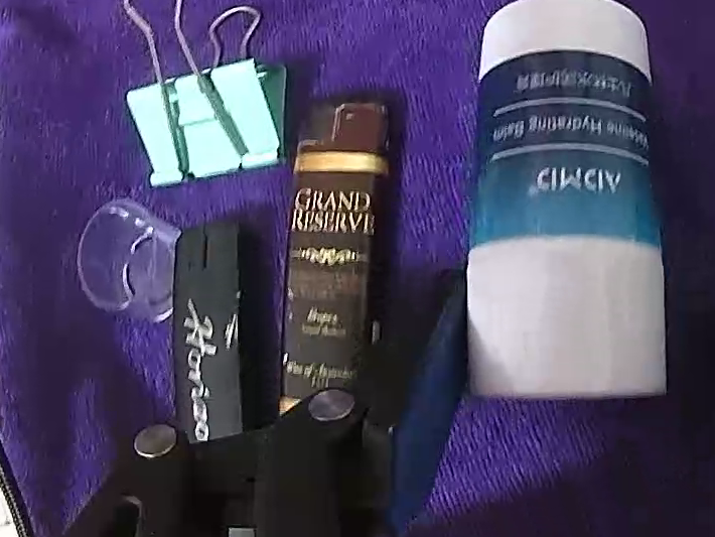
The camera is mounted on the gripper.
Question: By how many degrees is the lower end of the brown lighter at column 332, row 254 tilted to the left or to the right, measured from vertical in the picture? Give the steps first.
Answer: Ends: lower column 326, row 415; upper column 350, row 93
Result: Left by 4 degrees

